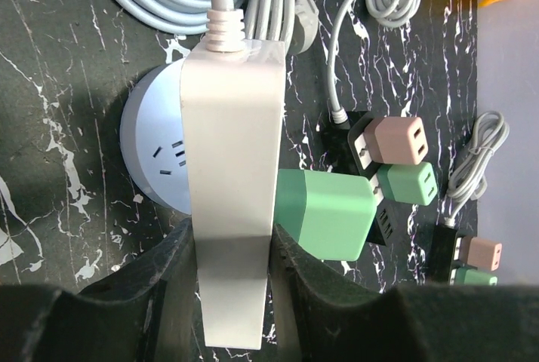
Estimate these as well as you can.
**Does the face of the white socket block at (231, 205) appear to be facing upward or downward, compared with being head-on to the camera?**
down

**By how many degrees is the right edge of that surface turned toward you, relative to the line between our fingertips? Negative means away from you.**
2

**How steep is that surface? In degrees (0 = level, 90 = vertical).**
46 deg

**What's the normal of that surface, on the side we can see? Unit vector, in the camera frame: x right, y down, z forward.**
[0.05, 0.58, -0.81]

